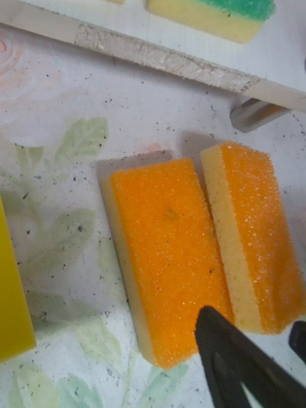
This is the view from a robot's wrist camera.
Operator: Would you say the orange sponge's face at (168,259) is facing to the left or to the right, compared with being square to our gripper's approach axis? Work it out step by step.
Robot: Normal (right, down, forward): (0.54, -0.16, -0.83)
Fingers: (-0.26, -0.51, 0.82)
Result: to the right
